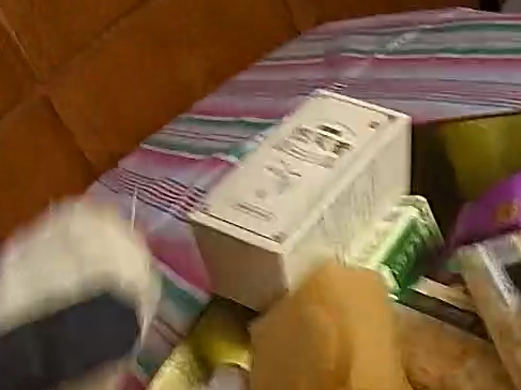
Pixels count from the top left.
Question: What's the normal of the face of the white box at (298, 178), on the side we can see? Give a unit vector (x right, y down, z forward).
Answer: (-0.14, -0.70, -0.70)

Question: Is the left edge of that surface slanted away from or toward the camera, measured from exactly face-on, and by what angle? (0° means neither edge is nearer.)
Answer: Away by 7 degrees.

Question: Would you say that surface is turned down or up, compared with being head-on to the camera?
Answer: Up.

